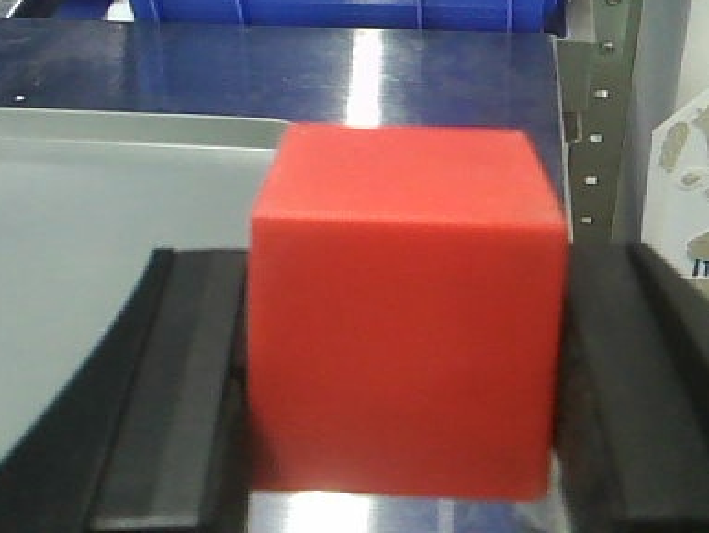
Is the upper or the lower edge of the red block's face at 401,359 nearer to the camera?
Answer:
upper
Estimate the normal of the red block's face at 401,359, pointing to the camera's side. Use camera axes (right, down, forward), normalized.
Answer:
[0.06, 0.58, -0.81]
